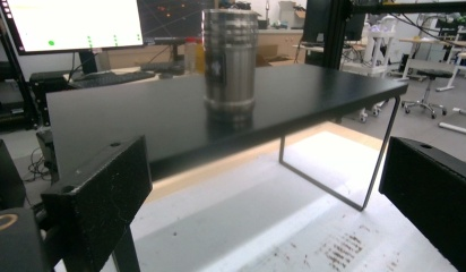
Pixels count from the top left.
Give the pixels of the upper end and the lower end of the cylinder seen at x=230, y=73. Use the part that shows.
x=231, y=9 and x=230, y=130
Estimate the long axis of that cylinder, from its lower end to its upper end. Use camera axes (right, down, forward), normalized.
(0.01, -0.91, -0.41)
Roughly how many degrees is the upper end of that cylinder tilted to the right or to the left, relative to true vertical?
right by 1°
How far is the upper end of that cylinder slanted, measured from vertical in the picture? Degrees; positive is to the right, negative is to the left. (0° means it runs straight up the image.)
0
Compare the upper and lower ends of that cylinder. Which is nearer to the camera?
upper
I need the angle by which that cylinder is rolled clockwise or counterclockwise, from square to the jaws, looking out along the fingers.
CW by 1°
